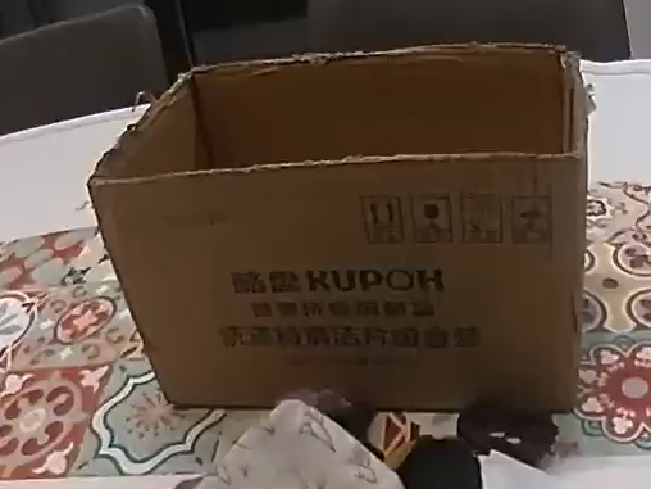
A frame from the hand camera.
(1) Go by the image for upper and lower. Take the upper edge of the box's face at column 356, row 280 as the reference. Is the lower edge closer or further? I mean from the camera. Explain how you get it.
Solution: Normal (right, down, forward): x=-0.22, y=0.56, z=-0.80
Result: Further
